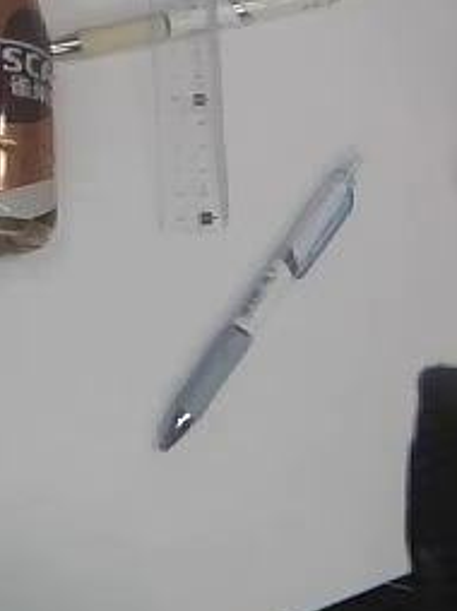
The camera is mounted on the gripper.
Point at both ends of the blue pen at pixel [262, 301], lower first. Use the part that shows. [160, 447] and [362, 158]
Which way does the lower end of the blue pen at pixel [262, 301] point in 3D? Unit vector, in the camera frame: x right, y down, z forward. [-0.56, 0.77, -0.32]
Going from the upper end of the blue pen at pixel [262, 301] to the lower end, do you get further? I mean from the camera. No.
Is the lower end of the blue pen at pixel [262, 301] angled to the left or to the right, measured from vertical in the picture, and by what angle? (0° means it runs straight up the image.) 35° to the left.
